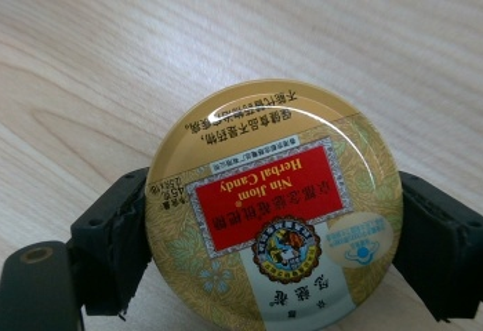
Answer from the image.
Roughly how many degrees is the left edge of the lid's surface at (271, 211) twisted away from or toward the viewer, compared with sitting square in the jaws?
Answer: away from the viewer by 1°
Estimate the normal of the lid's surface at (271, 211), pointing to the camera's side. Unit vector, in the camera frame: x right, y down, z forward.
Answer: x=0.00, y=-0.01, z=-1.00
